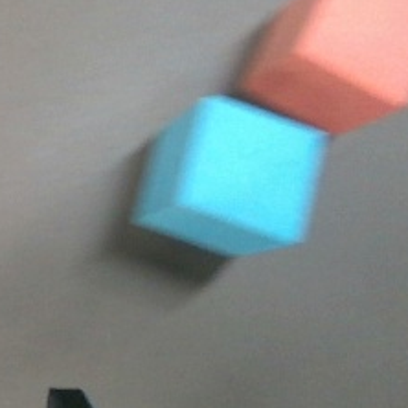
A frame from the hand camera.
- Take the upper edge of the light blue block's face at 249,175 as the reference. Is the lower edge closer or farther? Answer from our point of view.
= closer
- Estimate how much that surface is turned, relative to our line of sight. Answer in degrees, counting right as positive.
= 28
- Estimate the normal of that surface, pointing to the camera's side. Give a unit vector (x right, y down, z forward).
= (0.41, -0.20, -0.89)
